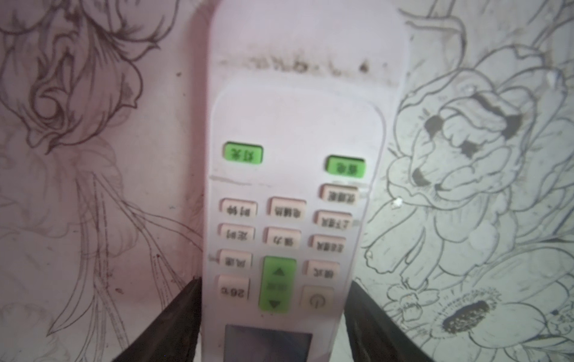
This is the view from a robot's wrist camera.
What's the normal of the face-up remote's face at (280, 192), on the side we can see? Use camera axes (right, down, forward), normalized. (0.06, 0.29, -0.95)
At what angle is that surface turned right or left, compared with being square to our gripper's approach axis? Left by 1 deg.
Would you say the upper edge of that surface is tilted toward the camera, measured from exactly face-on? Yes.
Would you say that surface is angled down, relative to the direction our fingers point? No.
